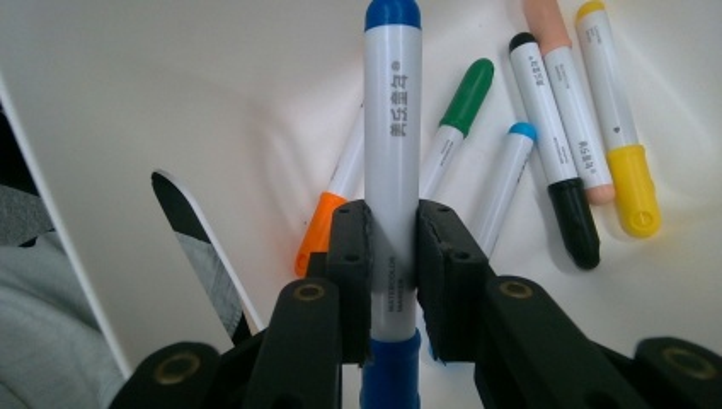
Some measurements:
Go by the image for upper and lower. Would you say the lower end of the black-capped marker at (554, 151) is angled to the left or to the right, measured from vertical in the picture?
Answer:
Right.
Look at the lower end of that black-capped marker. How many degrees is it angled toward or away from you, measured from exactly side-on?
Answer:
16 degrees toward.
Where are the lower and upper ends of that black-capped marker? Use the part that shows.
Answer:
(588, 268) and (519, 34)
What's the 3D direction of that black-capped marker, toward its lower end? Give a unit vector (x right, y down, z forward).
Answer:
x=0.15, y=0.96, z=-0.23
